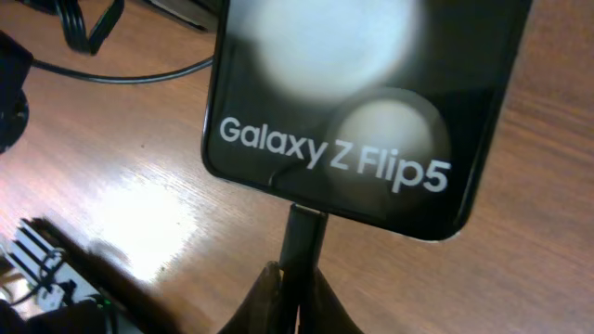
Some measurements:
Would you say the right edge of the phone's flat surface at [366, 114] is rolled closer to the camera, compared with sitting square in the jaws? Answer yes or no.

Yes

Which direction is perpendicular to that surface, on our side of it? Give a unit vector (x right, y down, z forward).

[-0.34, 0.02, -0.94]

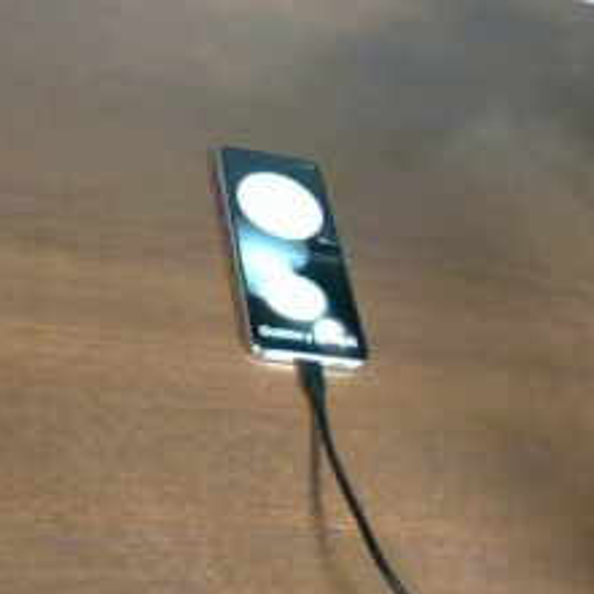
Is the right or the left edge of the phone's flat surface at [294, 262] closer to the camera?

Left

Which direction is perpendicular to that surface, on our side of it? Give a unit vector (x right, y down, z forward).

[0.40, -0.65, -0.65]

